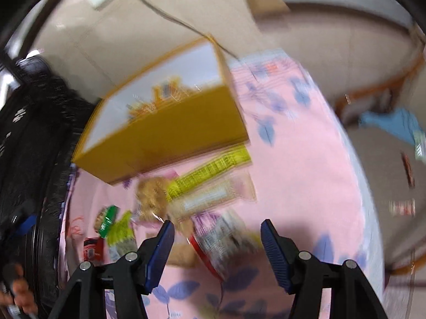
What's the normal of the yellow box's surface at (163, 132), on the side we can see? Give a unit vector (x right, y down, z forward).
x=0.06, y=0.84, z=-0.54
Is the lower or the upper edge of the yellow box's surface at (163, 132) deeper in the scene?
Lower
